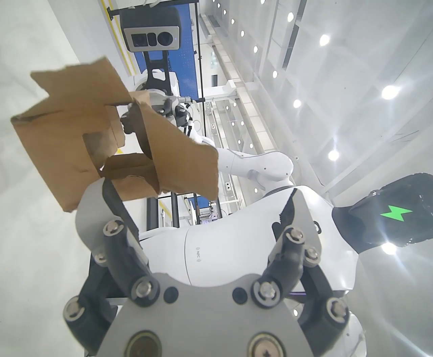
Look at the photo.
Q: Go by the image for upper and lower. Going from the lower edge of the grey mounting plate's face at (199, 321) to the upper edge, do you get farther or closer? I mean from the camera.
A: Farther
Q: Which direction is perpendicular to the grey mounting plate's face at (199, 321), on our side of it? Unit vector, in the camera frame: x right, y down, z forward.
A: [0.06, -0.84, -0.54]
